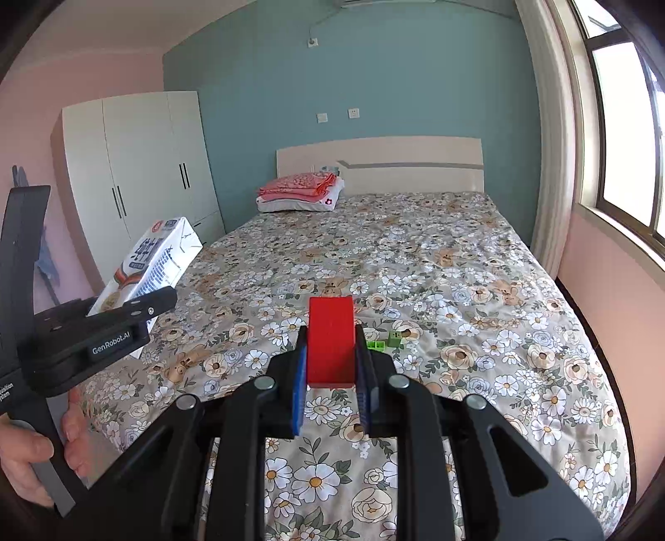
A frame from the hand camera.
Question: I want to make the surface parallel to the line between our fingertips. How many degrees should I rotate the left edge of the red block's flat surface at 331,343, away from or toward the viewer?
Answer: 0°

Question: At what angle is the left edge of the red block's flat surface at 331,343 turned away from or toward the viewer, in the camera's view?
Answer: 1° toward

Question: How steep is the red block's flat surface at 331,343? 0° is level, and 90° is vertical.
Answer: 35°

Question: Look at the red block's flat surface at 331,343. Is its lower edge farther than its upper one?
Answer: no

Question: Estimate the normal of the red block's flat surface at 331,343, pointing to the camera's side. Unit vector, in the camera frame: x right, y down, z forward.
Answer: [0.01, -0.47, -0.88]

